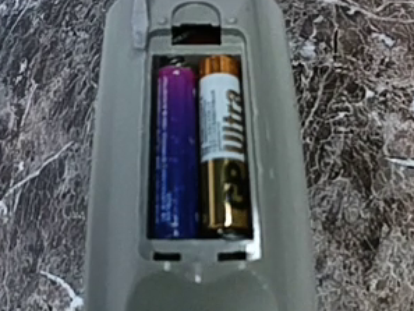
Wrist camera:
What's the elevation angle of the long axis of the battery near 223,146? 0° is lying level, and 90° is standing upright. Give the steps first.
Ends: lower 228,237; upper 217,56
Axis, upper to lower (right, down, forward): [0.04, 0.91, -0.42]
Up: [-0.47, -0.29, -0.83]
Result: 4°
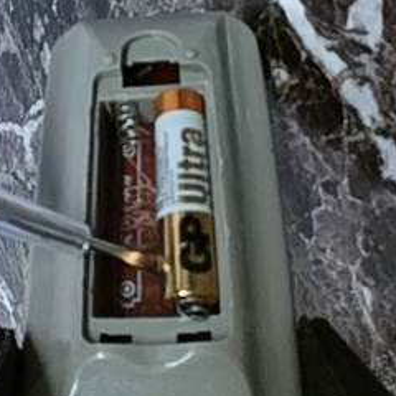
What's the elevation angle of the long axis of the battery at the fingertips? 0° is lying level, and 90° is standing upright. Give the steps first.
Ends: upper 177,89; lower 193,318
Axis, lower to upper (right, down, forward): [-0.08, -0.92, 0.39]
Up: [-0.70, 0.30, -0.65]
Result: 29°
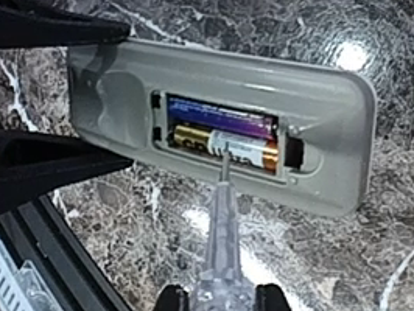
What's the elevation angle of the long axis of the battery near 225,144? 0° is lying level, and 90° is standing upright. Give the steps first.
Ends: right 279,156; left 172,132
Axis, left to right (right, down, forward): [0.83, 0.20, -0.52]
Up: [-0.55, -0.15, -0.82]
Result: 3°
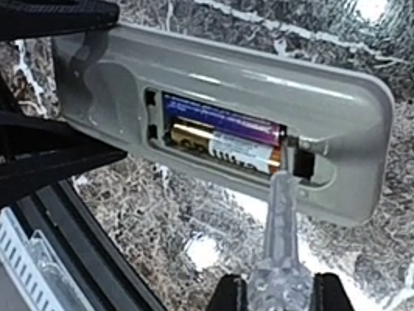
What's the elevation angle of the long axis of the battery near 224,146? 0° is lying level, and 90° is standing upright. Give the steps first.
Ends: right 280,164; left 169,127
Axis, left to right (right, down, forward): [0.84, 0.29, -0.45]
Up: [-0.58, -0.06, -0.81]
Result: 8°
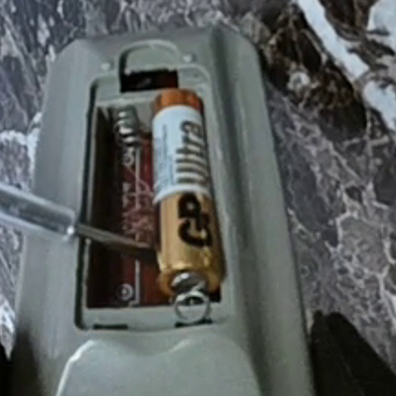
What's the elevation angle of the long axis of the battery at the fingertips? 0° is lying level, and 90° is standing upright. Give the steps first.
Ends: upper 174,88; lower 194,300
Axis, lower to upper (right, down, forward): [-0.10, -0.85, 0.52]
Up: [-0.71, 0.30, -0.64]
Result: 32°
